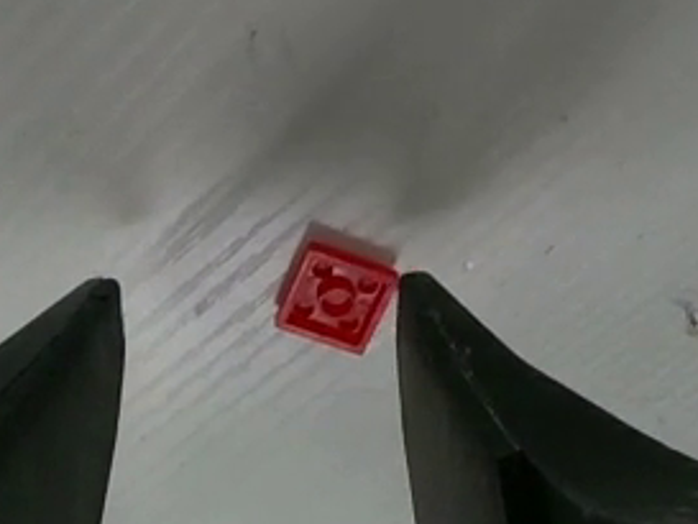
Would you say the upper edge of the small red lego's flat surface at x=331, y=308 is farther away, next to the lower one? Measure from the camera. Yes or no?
No.

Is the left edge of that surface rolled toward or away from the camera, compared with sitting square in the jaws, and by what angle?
0°.

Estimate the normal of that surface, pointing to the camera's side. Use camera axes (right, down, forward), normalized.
x=0.04, y=0.51, z=-0.86

